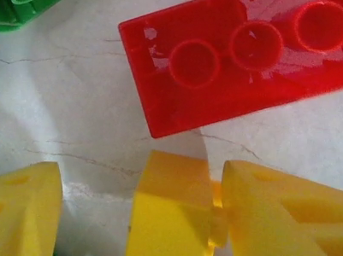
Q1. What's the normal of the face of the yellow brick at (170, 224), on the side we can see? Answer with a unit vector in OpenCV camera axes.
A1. [-0.09, 0.25, -0.96]

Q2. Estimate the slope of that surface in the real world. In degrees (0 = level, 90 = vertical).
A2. 1°

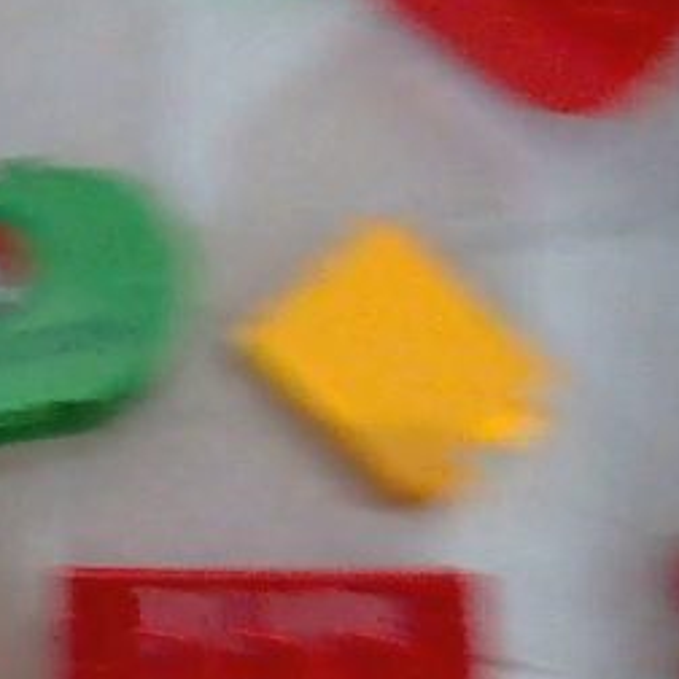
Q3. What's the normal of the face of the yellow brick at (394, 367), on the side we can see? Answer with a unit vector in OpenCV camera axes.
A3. [0.24, -0.25, -0.94]

